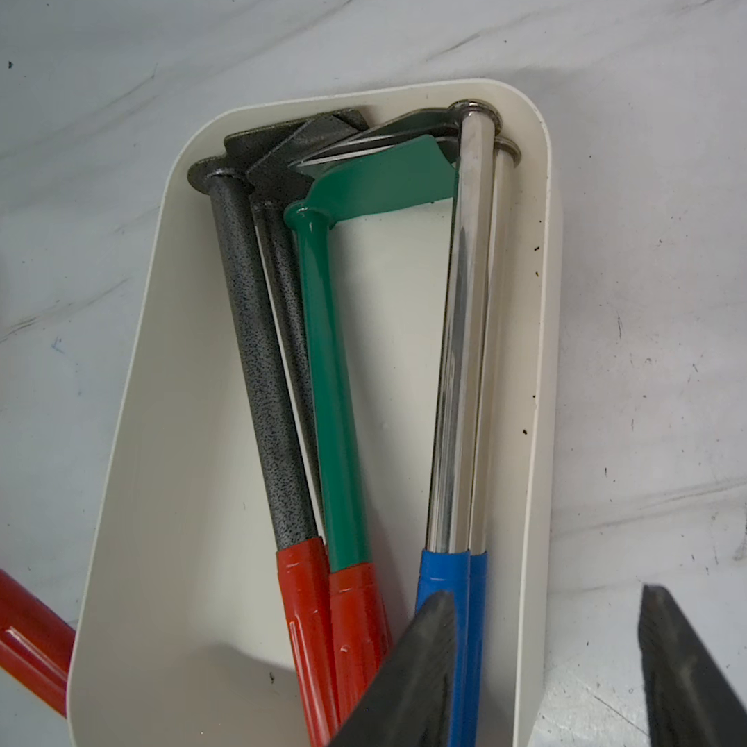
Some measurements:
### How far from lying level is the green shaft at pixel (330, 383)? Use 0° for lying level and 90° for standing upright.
2 deg

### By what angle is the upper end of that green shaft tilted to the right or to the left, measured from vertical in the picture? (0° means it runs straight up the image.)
7 deg left

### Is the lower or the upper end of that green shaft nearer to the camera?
lower

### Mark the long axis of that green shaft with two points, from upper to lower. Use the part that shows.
(306, 201) and (354, 565)

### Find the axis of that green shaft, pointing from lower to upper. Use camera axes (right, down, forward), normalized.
[-0.16, -0.94, 0.32]

